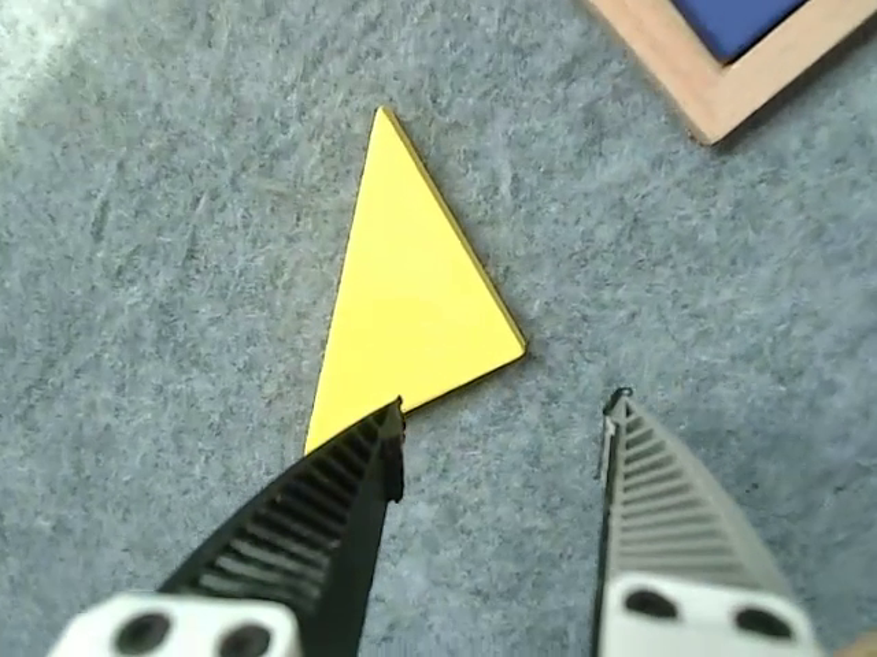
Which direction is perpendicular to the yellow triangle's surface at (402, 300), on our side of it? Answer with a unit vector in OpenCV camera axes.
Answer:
[-0.18, 0.31, -0.93]
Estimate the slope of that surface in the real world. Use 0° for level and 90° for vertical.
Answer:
2°
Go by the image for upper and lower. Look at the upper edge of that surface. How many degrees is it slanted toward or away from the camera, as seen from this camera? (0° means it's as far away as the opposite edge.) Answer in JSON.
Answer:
{"direction": "toward", "degrees": 16}
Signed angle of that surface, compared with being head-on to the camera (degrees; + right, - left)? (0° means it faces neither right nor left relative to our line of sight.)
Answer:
-14
